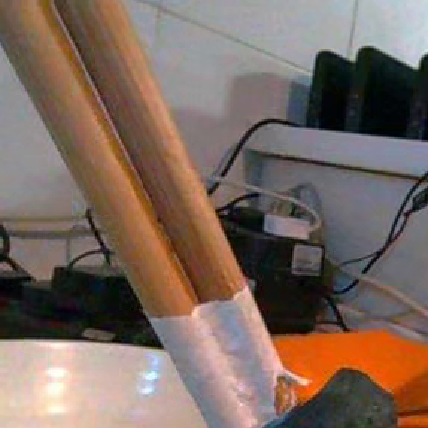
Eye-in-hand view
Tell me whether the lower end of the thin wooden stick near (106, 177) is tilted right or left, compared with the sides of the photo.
Right.
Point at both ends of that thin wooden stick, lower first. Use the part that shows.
(179, 315) and (9, 1)
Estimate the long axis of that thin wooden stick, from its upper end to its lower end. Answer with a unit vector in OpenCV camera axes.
(0.38, 0.92, 0.07)
